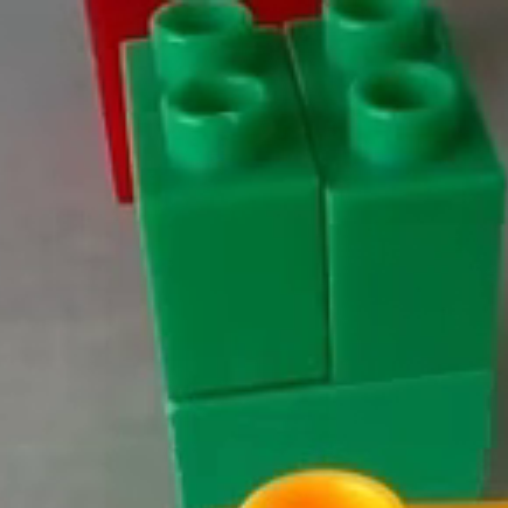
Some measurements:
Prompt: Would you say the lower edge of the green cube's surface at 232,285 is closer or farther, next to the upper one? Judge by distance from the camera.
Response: Farther.

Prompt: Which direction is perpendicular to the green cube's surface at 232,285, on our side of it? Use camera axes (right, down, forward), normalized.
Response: x=0.02, y=0.52, z=-0.85

